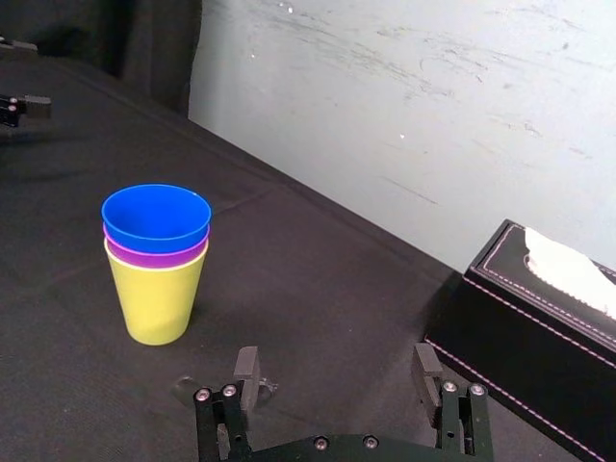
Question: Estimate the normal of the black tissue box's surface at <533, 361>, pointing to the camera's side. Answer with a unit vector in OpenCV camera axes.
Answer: x=-0.62, y=0.33, z=-0.71

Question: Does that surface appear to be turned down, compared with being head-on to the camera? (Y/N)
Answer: Y

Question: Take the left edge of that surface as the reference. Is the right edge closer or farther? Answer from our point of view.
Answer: Closer

